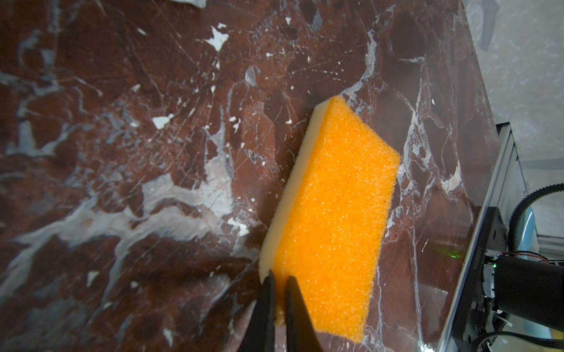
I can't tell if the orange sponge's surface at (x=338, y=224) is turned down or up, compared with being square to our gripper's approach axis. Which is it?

up

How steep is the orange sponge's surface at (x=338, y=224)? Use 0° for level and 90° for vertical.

3 deg

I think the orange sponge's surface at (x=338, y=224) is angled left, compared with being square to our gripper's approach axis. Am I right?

no

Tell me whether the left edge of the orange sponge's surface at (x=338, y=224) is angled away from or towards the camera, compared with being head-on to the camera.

towards

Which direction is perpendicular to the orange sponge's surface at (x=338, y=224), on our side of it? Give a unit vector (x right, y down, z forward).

[0.48, -0.09, -0.87]

